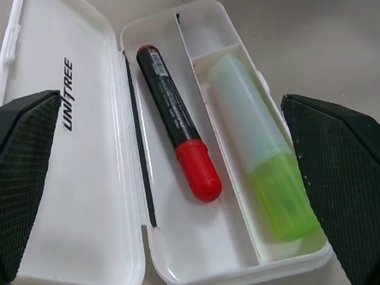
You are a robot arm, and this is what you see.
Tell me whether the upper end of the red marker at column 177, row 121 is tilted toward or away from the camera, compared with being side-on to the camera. Away.
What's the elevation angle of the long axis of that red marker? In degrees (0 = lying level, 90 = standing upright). 3°.
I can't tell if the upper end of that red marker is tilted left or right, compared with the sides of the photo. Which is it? Left.
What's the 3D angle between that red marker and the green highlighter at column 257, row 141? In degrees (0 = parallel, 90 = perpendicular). 10°.
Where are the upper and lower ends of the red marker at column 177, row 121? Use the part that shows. column 145, row 45 and column 210, row 201
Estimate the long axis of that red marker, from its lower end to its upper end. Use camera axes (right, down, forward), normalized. [-0.34, -0.81, 0.48]
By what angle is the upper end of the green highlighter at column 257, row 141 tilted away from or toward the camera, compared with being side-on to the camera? 35° away.
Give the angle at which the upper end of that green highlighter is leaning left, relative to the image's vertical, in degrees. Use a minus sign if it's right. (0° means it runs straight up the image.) 23
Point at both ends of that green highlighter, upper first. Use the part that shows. column 221, row 57 and column 298, row 238
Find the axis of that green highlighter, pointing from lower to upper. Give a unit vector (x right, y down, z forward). [-0.19, -0.79, 0.58]
